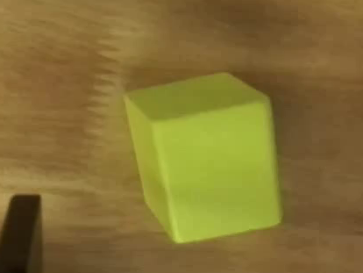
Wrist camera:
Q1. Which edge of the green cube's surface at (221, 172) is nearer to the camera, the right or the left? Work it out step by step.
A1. Normal (right, down, forward): x=0.12, y=0.34, z=-0.93
Result: left

